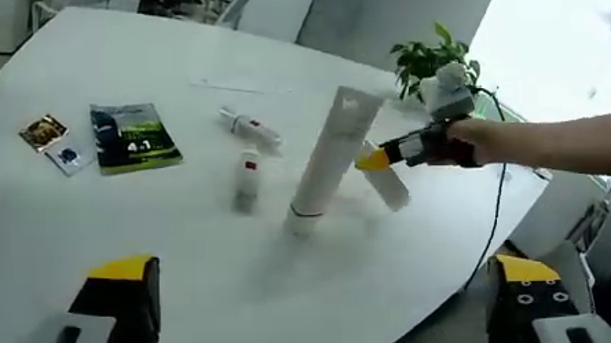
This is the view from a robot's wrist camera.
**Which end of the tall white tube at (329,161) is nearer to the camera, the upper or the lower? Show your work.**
Ends: upper (365,90); lower (293,232)
Axis, lower to upper (right, down, forward): (0.36, -0.78, -0.51)
Result: The upper end

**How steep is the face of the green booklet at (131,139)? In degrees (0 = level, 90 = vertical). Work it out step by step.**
Normal (right, down, forward): (0.36, -0.76, -0.54)
Up: (0.35, -0.77, -0.54)
Result: 1 degree

